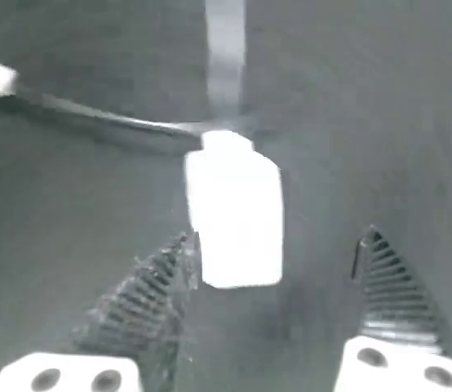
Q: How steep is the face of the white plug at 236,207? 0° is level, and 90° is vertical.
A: 1 deg.
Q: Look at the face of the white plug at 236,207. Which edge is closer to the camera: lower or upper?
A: The upper edge.
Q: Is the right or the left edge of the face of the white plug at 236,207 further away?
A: The right edge.
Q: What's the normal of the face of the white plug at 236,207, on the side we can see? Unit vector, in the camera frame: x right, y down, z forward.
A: (0.16, 0.20, -0.97)
